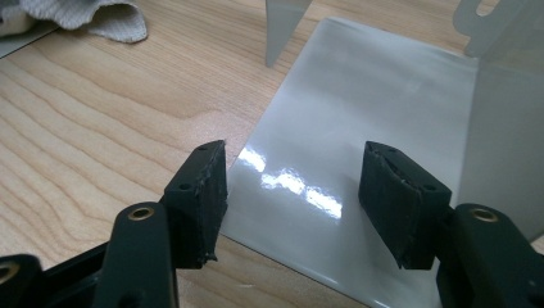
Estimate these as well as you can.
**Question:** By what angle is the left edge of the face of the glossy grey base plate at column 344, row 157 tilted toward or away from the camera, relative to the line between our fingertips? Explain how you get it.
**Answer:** Normal (right, down, forward): (0.01, -0.49, -0.87)
Line between the fingertips: (1.00, 0.01, 0.01)
Result: 0°

